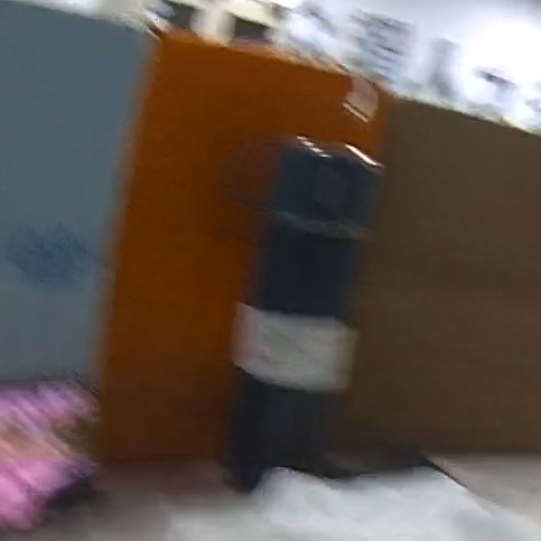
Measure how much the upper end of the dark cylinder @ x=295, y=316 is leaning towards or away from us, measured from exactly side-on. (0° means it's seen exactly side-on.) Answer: 7 deg towards us.
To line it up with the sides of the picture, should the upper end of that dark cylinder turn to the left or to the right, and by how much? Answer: Turn it 9 deg to the left.
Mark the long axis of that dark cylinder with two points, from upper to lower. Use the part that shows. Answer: x=328, y=142 and x=272, y=492
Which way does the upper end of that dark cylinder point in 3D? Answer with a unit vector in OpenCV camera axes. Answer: (0.15, -0.99, -0.07)
